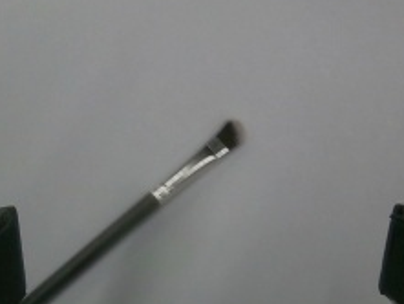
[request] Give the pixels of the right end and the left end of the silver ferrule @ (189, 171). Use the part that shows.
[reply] (222, 143) and (156, 199)
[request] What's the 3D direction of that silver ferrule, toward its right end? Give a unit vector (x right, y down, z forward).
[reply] (0.72, -0.61, 0.32)
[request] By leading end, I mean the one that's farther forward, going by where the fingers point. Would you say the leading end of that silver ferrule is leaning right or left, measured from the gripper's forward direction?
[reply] Right
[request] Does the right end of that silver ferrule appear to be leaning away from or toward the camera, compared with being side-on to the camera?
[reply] Away
